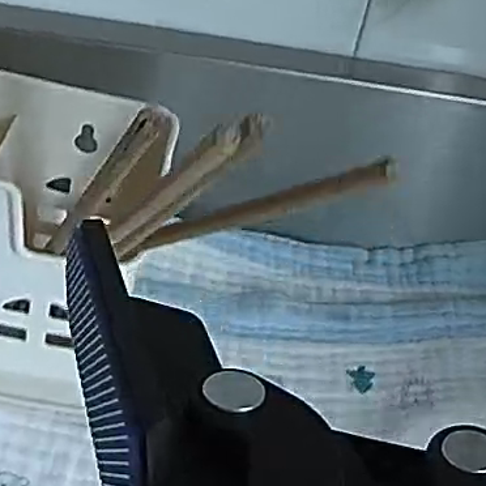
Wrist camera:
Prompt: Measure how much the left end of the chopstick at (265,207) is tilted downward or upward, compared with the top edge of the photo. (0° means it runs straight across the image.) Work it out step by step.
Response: Ends: left (133,244); right (395,165)
Result: down by 17 deg

